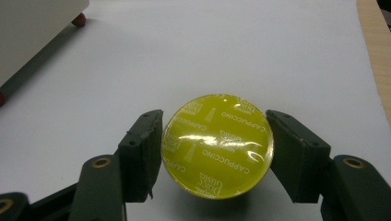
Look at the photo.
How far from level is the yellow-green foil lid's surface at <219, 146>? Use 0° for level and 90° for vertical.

14°

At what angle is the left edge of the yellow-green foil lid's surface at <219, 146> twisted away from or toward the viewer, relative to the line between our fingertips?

Away by 9°

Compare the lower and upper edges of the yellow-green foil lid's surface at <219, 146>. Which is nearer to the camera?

Lower

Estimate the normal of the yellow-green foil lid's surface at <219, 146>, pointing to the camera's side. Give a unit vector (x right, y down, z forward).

(-0.14, -0.39, -0.91)

